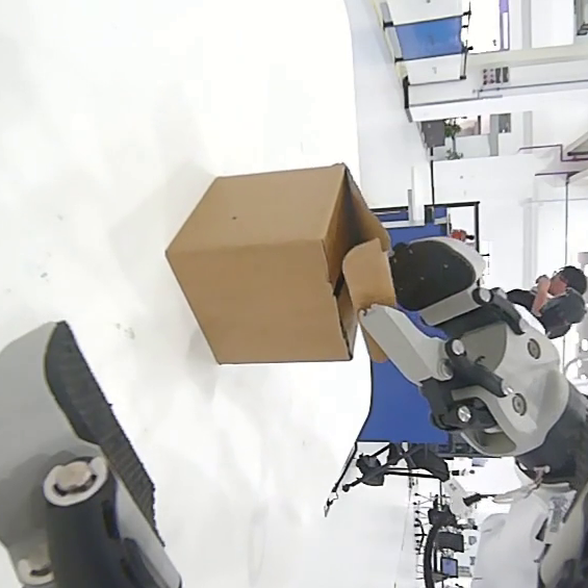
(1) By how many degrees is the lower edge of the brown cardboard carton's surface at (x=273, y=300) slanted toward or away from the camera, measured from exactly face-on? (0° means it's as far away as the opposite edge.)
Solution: away by 37 deg
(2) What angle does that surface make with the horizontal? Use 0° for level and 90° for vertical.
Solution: 90 deg
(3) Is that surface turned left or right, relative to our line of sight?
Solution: left
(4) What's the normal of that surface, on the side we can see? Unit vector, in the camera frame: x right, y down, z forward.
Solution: x=-0.23, y=0.57, z=-0.79
